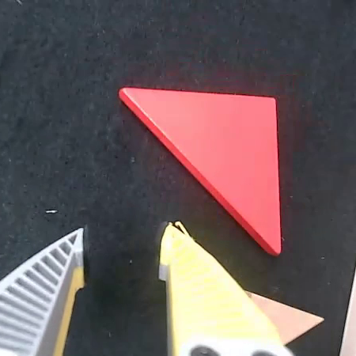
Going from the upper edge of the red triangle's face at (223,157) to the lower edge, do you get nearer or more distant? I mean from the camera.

nearer

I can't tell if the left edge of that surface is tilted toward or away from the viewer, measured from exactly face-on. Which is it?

toward

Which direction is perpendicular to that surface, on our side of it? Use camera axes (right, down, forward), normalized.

[0.29, -0.15, -0.95]

